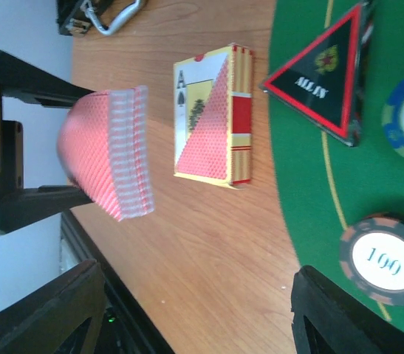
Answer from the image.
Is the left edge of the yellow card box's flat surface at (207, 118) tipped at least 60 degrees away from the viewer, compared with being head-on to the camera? nope
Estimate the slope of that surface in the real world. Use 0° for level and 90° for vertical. 0 degrees
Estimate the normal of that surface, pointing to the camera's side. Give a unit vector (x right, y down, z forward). [-0.76, 0.09, -0.65]
